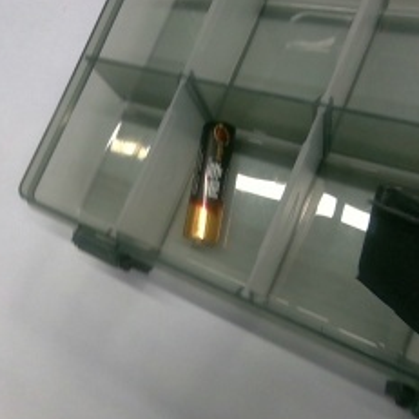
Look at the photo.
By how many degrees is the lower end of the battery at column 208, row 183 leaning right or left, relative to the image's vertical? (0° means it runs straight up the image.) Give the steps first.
Ends: lower column 199, row 244; upper column 217, row 121
Result: left by 8°
